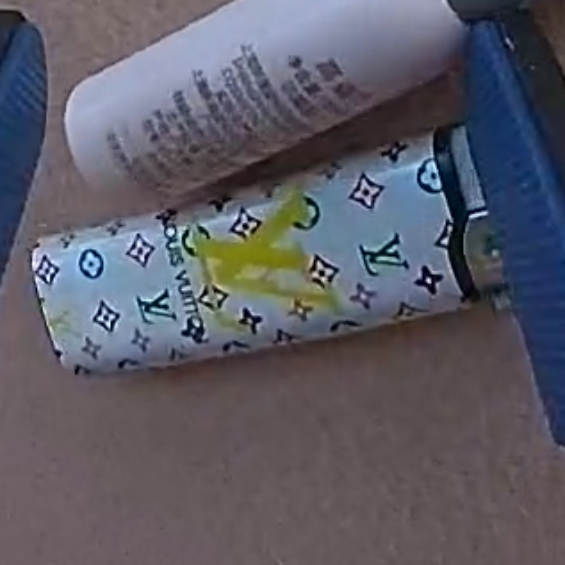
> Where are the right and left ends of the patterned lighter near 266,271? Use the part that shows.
487,204 and 42,324
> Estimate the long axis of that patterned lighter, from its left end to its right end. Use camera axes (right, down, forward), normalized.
(0.83, -0.23, -0.52)
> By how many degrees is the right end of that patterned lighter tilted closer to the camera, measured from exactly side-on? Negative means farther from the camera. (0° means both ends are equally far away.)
33
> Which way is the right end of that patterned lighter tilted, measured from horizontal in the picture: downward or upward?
up
